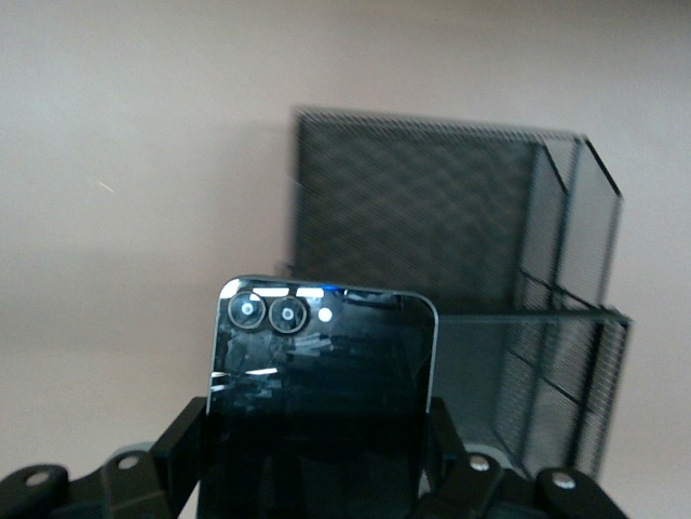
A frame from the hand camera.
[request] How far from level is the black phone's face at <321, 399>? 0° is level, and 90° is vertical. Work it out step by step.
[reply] Normal (right, down, forward): x=0.02, y=-0.02, z=-1.00
Up: x=0.14, y=0.21, z=-0.97
Result: 15°.
